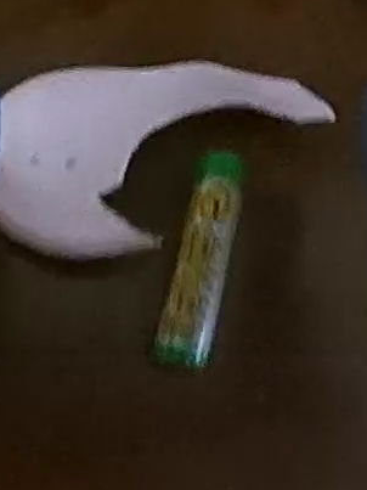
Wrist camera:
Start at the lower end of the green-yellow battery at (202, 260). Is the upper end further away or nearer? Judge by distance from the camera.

further away

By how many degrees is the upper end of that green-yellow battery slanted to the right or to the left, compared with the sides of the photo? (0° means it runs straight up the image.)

12 degrees to the right

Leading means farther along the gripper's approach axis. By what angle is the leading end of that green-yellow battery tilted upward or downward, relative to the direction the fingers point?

38 degrees upward

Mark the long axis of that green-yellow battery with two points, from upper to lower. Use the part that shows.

(225, 150) and (178, 368)

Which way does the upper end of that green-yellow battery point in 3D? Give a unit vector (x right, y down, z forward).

[0.21, -0.96, 0.16]

